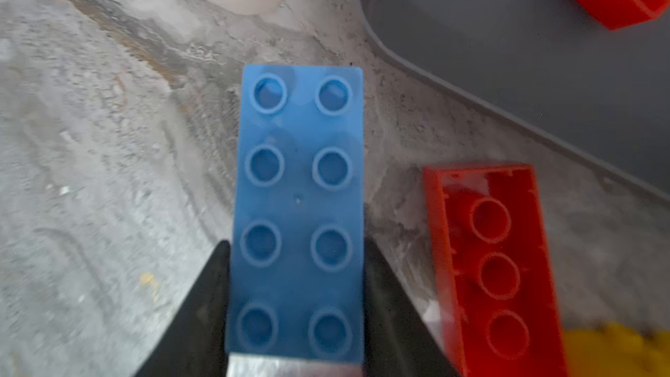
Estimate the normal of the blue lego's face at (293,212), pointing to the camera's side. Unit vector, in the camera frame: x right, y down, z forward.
[0.06, 0.14, -0.99]
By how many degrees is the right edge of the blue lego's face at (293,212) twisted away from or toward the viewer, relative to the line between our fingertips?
Toward by 4 deg
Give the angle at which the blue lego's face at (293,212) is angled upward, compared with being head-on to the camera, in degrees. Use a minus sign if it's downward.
-12
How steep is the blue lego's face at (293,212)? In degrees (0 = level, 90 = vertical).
3 deg
